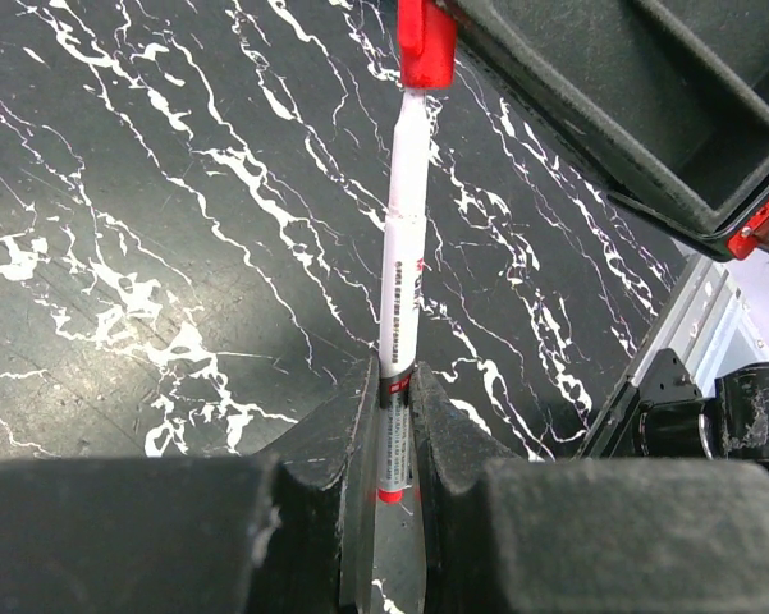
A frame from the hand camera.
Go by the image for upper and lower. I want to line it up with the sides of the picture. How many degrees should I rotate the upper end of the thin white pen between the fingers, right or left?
turn it left by 4 deg

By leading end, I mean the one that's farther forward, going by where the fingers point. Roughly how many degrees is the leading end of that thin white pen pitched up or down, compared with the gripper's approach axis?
up by 68 deg

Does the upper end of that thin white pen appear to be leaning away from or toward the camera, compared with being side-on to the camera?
toward the camera

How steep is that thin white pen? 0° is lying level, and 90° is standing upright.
40 deg

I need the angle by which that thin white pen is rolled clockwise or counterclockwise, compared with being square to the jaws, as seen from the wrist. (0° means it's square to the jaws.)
clockwise by 4 deg

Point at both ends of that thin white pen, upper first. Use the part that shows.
(415, 89) and (388, 502)

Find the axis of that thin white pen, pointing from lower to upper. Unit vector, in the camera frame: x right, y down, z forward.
[0.04, -0.89, -0.46]

